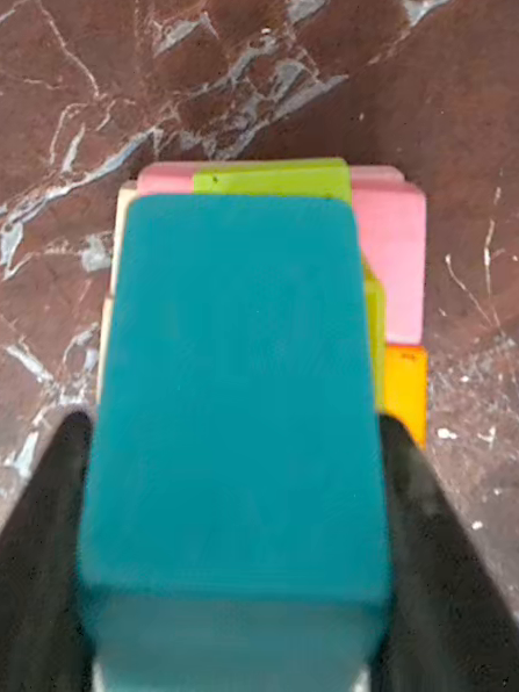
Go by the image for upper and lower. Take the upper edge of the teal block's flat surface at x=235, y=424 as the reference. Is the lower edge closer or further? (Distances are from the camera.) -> Closer
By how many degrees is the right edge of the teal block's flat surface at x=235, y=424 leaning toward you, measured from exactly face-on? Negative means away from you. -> -1
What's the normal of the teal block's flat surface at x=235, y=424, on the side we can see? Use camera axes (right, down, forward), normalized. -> (0.04, -0.46, -0.89)
